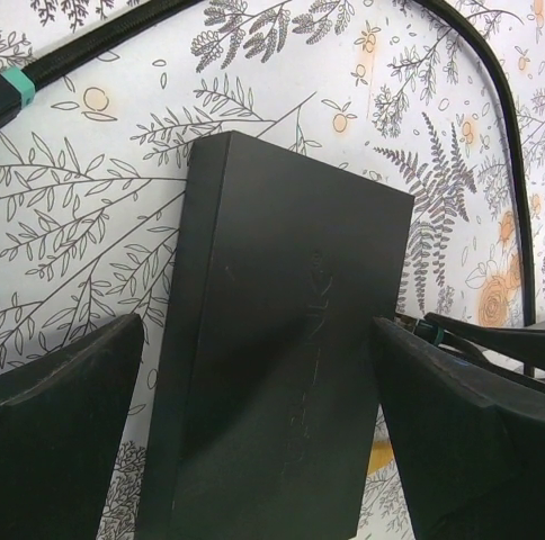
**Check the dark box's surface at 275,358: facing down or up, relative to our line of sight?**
Down

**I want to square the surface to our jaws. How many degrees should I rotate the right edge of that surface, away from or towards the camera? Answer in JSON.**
{"turn": "towards", "degrees": 36}

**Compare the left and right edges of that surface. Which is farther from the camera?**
Right

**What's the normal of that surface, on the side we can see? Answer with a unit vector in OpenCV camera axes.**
(0.61, 0.12, -0.78)

